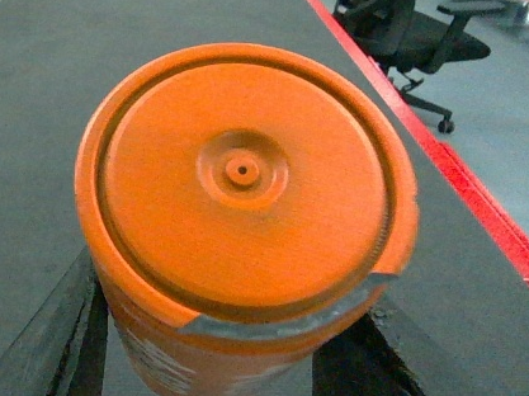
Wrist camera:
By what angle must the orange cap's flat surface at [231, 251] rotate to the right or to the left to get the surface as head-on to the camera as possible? Turn it 8 deg to the left
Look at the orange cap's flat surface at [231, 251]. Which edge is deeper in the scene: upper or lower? The upper edge
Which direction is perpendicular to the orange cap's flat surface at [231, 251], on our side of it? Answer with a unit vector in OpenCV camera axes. [0.19, -0.25, -0.95]
